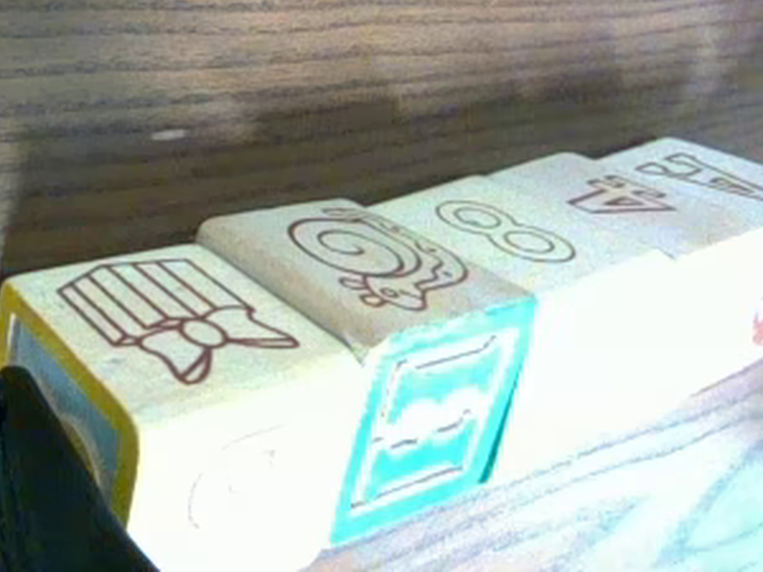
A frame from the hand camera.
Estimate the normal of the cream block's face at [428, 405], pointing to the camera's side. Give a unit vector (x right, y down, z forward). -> [0.75, 0.43, -0.51]
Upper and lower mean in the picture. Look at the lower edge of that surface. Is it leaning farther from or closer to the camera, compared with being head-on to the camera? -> farther from the camera
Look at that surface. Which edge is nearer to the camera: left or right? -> the left edge
